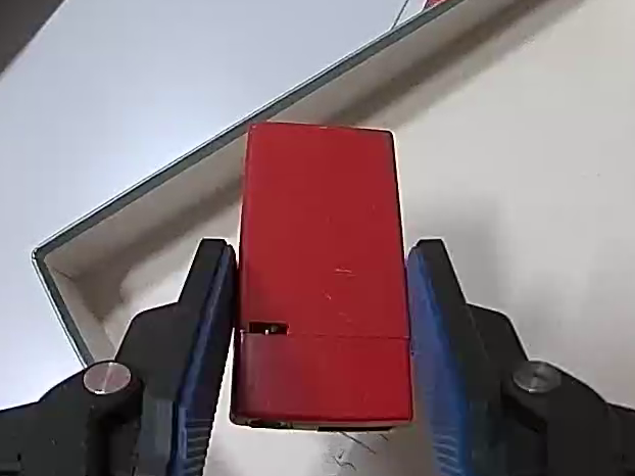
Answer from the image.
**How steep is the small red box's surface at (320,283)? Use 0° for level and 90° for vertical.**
10 degrees.

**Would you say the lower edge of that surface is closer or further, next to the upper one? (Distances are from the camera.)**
Closer.

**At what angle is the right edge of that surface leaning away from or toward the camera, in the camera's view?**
8 degrees away from the camera.

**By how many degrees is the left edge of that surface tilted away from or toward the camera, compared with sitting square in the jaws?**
7 degrees toward the camera.

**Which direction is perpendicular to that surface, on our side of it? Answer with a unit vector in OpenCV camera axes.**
[0.12, -0.41, -0.90]

